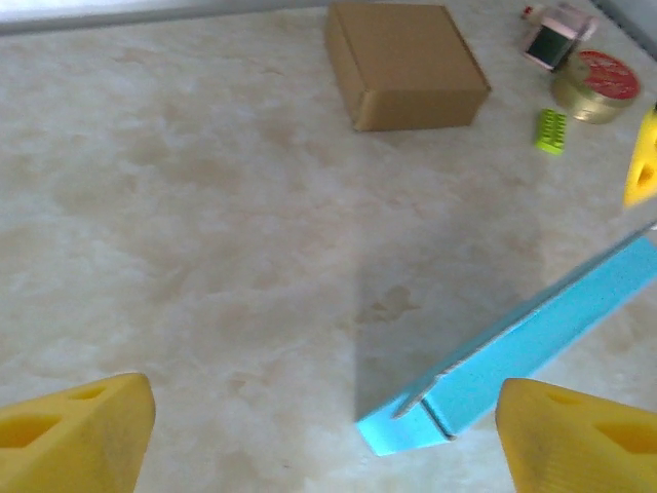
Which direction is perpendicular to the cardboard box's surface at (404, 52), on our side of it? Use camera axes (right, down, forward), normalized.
(0.17, -0.47, -0.86)

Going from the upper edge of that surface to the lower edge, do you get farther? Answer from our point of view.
No

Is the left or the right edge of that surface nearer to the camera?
Left

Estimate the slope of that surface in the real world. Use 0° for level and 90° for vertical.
1°

